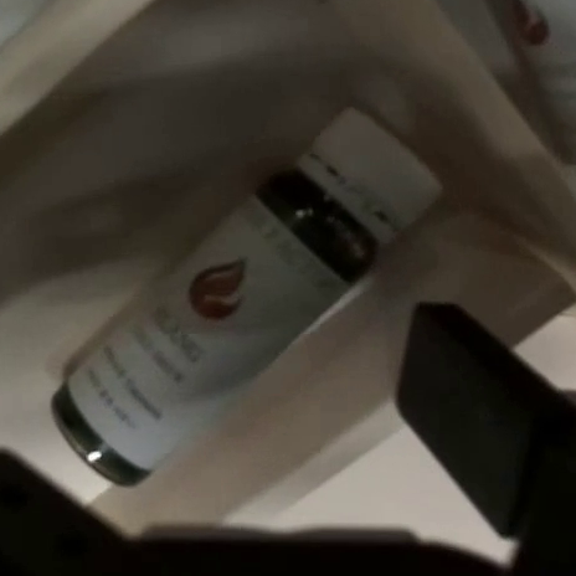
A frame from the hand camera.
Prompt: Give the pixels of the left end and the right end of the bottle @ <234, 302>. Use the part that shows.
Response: <78, 453> and <400, 143>

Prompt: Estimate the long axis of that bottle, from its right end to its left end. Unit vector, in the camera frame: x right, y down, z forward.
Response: [-0.71, 0.71, 0.06]

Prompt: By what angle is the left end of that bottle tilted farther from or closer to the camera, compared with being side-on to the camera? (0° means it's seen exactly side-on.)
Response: farther by 6 degrees

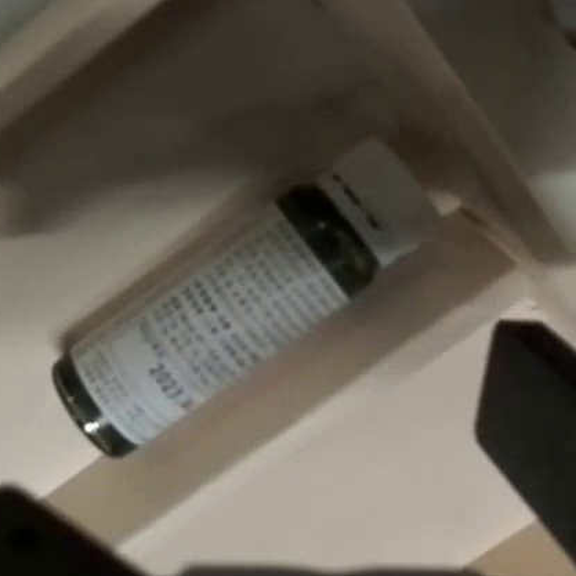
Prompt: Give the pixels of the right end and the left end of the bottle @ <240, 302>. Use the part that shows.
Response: <412, 173> and <77, 425>

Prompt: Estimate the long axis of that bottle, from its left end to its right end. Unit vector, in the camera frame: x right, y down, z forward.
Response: [0.79, -0.61, -0.11]

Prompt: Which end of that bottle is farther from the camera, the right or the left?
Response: left

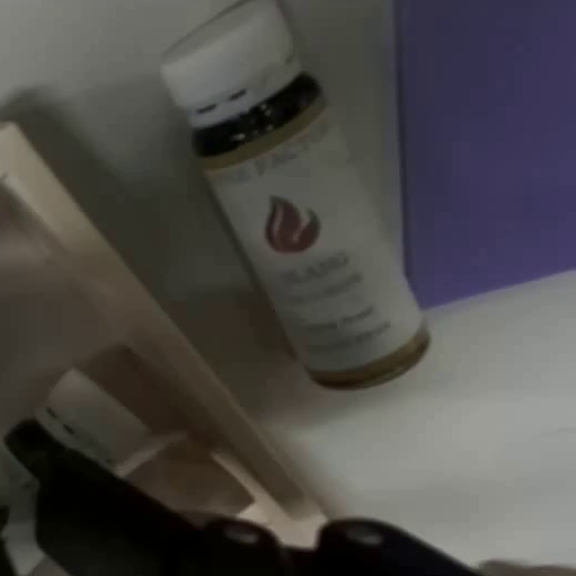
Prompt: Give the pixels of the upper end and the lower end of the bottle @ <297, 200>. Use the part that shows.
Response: <210, 20> and <383, 381>

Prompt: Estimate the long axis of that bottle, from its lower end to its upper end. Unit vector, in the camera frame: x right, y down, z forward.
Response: [-0.39, -0.83, -0.39]

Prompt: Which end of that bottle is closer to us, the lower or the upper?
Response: upper

